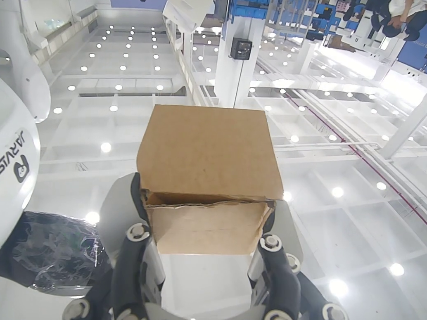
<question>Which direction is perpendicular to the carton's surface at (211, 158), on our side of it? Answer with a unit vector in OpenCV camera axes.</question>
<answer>(0.06, -0.68, -0.73)</answer>
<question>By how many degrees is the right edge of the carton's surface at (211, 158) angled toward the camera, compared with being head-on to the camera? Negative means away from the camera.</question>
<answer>-4</answer>
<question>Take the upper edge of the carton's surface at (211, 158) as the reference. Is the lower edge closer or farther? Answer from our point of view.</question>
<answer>Closer</answer>
